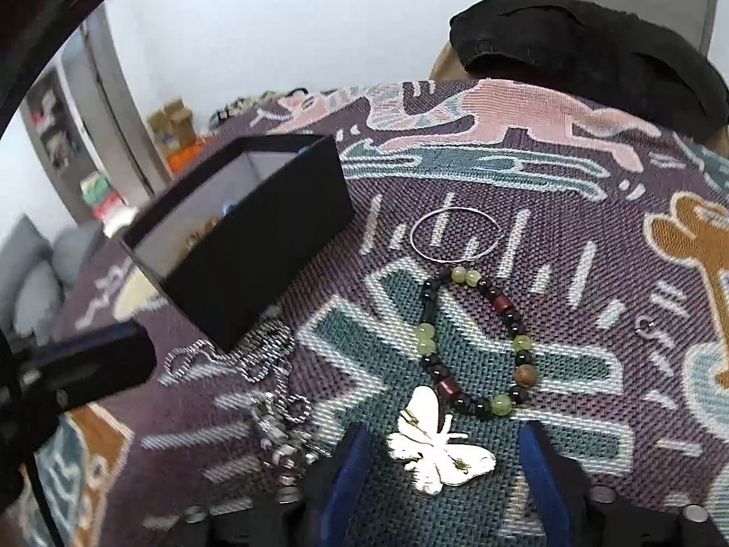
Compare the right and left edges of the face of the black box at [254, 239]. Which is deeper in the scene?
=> the right edge
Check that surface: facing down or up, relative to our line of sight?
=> down
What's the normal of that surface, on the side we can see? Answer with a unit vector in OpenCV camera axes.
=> [0.78, 0.31, -0.55]
